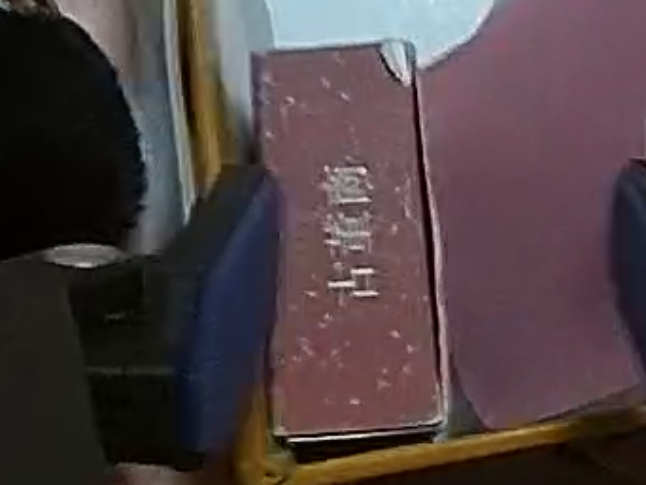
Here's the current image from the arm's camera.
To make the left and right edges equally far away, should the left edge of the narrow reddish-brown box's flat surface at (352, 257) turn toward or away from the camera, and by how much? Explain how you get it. Normal (right, down, forward): x=-0.04, y=-0.20, z=-0.98
Result: turn it toward the camera by 1 degree
